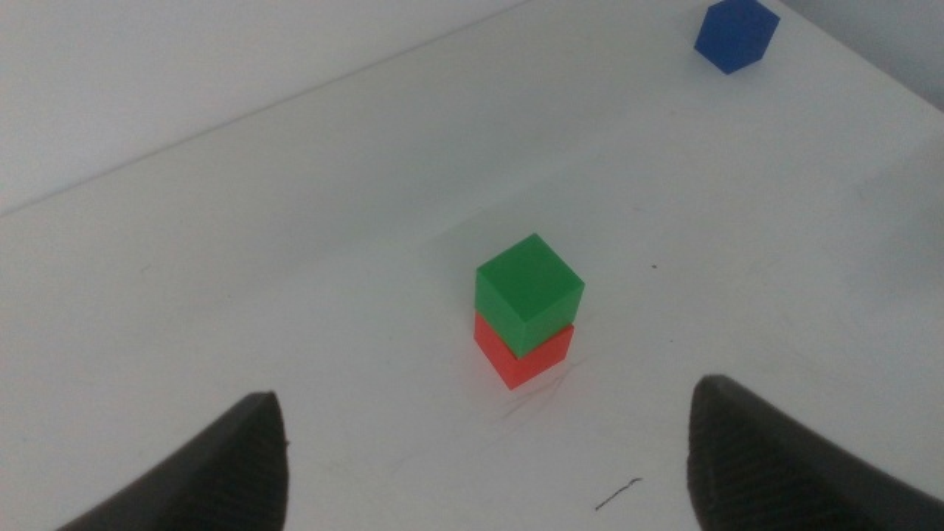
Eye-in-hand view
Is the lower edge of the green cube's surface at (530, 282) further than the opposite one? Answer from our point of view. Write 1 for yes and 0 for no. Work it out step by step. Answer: Normal (right, down, forward): [0.03, -0.42, -0.91]
Result: 0
